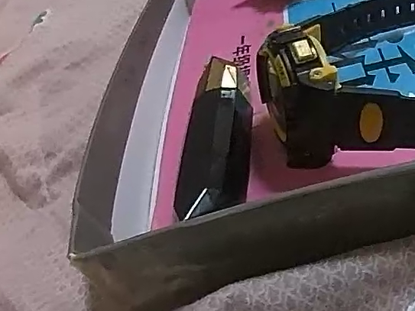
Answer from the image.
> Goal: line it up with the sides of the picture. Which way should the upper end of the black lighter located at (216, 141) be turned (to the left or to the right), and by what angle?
Turn it 8° left.
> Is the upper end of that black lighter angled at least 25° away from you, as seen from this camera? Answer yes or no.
Yes.
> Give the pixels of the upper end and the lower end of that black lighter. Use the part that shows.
(230, 59) and (208, 223)
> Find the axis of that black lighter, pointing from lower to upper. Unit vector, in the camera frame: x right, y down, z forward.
[0.08, -0.71, 0.70]
